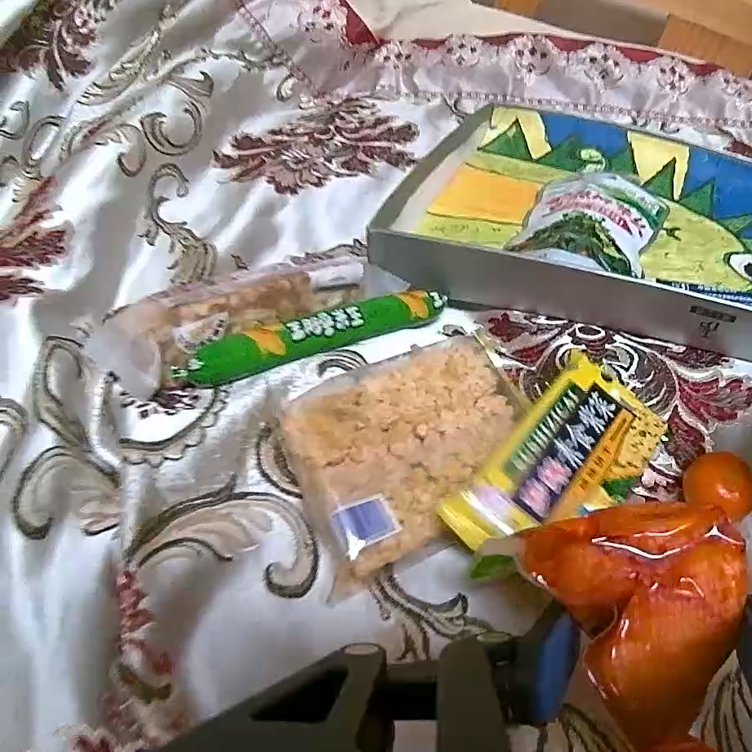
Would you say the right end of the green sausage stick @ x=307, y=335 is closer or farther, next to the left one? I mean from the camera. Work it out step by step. Ends: right x=447, y=300; left x=172, y=378
Axis, left to right (right, down, forward): (0.83, -0.25, 0.51)
Result: Farther
